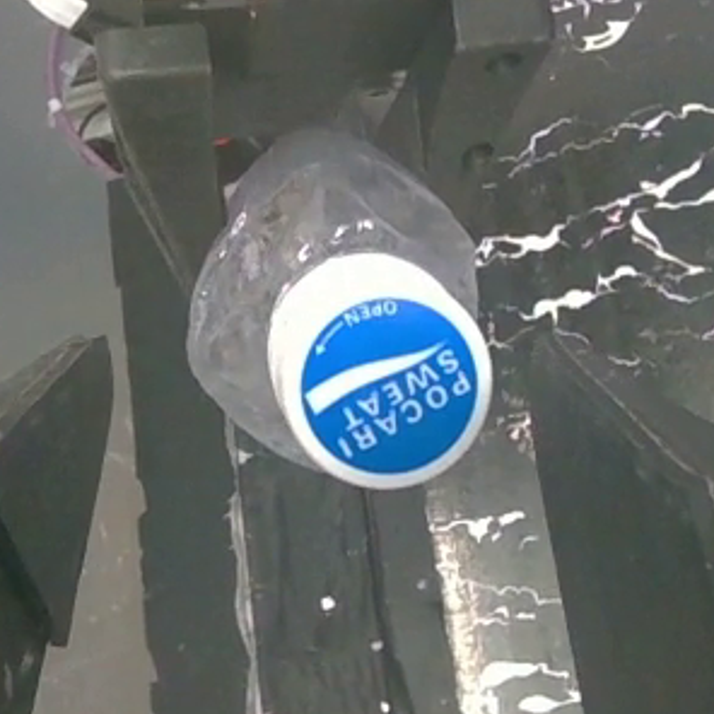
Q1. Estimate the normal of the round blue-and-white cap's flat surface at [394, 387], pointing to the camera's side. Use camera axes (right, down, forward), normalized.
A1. (0.15, 0.24, -0.96)

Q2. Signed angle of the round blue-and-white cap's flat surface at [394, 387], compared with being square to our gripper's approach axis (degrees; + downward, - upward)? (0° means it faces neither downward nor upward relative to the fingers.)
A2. -44

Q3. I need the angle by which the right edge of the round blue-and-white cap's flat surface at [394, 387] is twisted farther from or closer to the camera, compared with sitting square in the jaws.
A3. 7° farther

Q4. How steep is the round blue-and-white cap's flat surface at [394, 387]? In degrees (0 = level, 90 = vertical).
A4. 34°

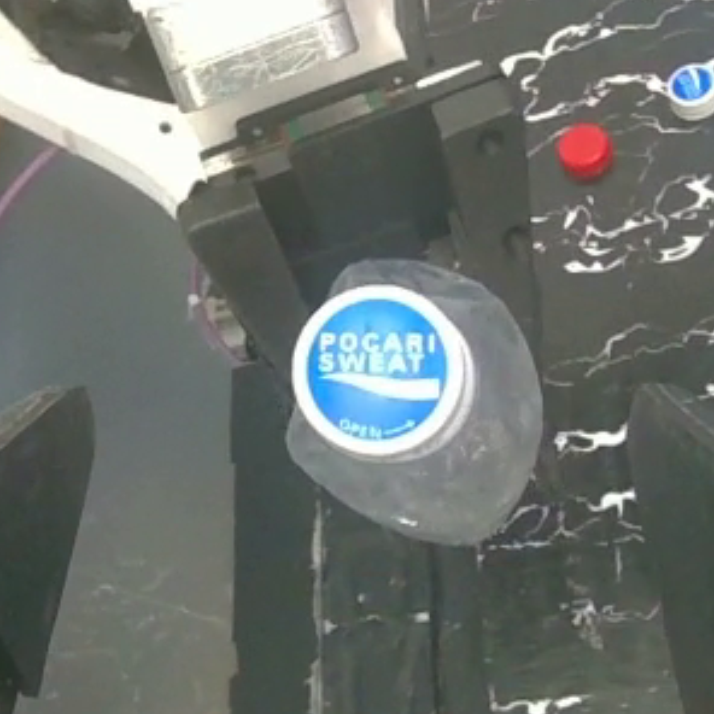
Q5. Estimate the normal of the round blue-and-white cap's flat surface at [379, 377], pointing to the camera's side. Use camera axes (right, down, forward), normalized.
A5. (-0.19, -0.03, -0.98)

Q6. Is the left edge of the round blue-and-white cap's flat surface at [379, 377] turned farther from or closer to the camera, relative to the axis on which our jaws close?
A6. farther

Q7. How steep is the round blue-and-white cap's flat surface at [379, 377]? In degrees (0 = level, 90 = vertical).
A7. 25°

